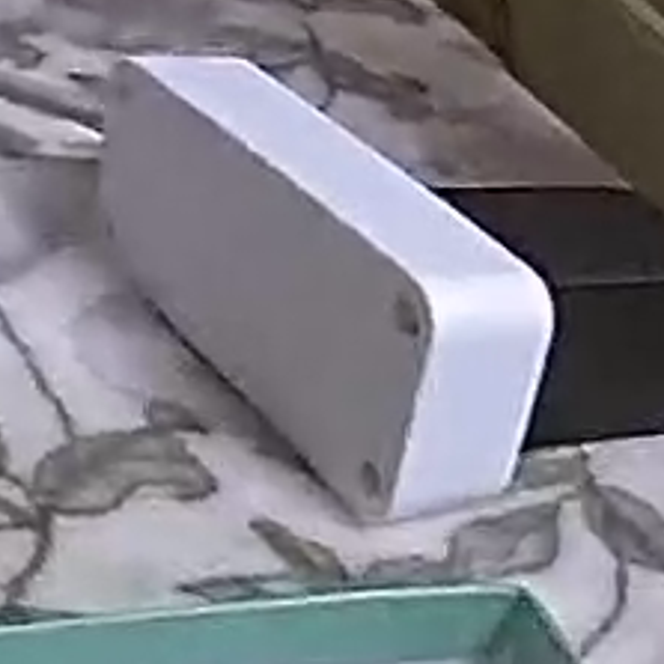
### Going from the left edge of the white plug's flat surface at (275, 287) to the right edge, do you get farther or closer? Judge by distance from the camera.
closer

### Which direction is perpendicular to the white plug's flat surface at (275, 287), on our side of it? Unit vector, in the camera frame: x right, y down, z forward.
(-0.81, 0.08, -0.58)

